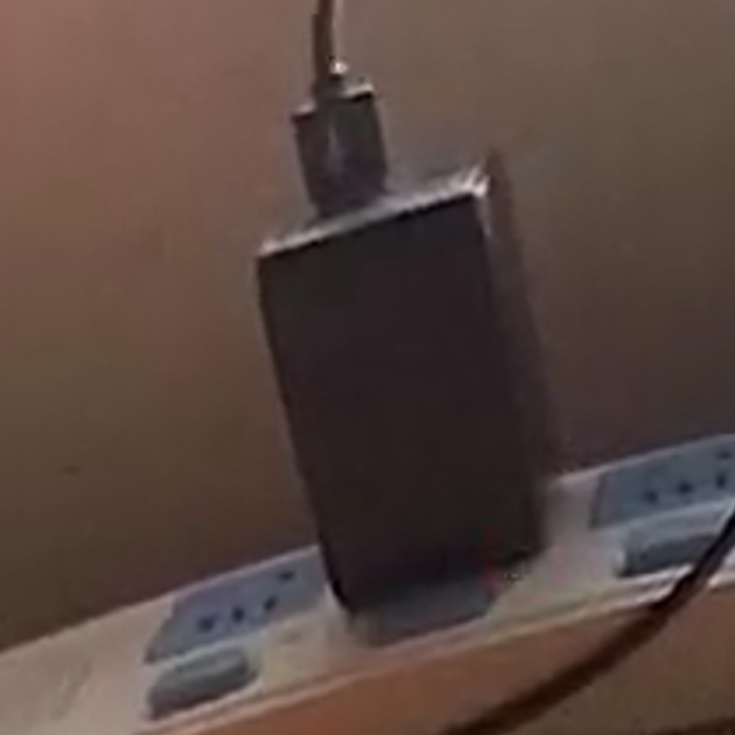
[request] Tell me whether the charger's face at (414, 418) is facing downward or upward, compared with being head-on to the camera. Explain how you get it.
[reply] Normal (right, down, forward): x=-0.04, y=0.27, z=-0.96
Result: downward
